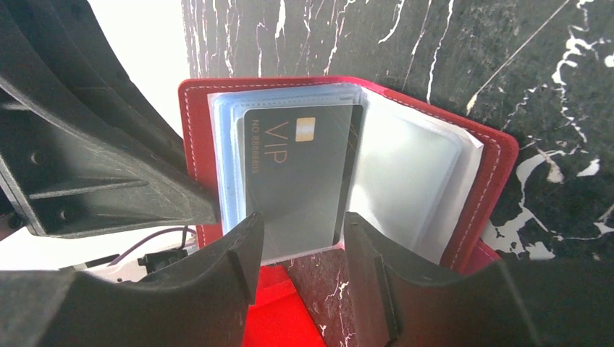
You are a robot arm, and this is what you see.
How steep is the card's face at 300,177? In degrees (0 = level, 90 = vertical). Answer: 78 degrees
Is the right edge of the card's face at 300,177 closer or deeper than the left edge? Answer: deeper
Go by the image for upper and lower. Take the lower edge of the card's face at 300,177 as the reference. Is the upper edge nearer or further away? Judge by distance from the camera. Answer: nearer
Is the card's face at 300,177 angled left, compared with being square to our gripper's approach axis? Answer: nope
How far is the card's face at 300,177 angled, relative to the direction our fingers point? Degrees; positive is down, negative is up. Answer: -17
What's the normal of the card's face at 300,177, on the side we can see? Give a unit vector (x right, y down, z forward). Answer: x=0.30, y=0.51, z=-0.81
